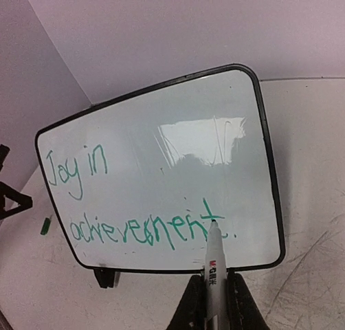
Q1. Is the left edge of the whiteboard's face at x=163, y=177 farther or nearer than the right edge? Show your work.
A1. Normal (right, down, forward): x=-0.34, y=0.28, z=-0.90
Result: farther

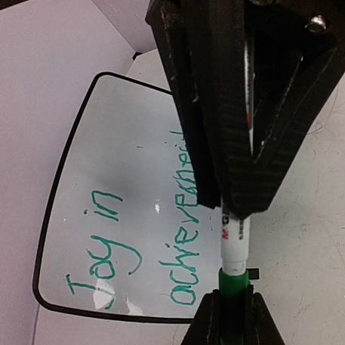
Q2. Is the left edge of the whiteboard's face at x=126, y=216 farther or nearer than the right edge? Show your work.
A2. Normal (right, down, forward): x=0.35, y=-0.44, z=-0.83
Result: nearer

